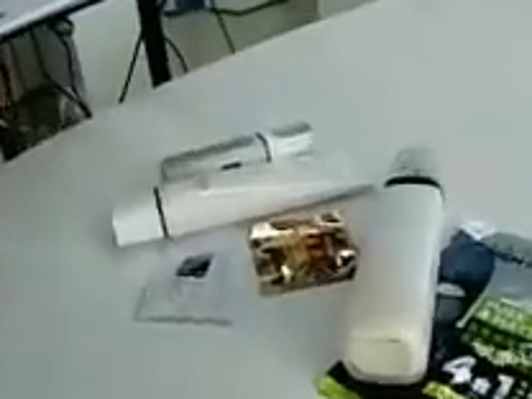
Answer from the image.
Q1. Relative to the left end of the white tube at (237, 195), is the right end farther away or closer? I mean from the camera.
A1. farther away

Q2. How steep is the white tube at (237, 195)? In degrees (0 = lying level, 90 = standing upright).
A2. 6°

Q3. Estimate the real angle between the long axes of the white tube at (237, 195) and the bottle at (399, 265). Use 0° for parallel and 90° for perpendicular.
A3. 52°

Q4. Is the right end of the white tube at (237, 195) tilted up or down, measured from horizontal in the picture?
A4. up

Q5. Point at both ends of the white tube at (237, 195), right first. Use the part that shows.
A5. (363, 167) and (111, 224)

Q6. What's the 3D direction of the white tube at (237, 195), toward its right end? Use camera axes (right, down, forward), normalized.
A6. [0.94, -0.22, 0.26]

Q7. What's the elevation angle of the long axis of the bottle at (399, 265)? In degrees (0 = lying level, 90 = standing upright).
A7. 2°

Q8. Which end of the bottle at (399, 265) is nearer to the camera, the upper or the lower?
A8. the lower end

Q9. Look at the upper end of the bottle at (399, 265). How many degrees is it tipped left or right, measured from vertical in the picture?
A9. 11° right

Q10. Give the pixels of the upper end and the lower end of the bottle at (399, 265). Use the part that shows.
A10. (421, 149) and (376, 382)

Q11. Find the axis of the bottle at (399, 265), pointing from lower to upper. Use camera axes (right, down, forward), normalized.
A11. [0.32, -0.59, 0.74]

